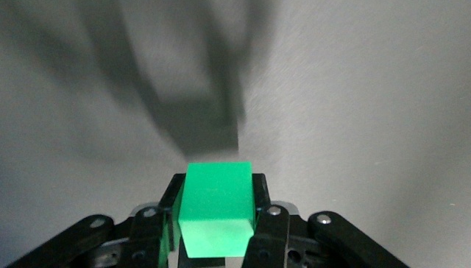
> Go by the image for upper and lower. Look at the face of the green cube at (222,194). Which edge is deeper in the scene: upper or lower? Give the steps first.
Normal (right, down, forward): [-0.03, -0.74, -0.67]
Result: the upper edge
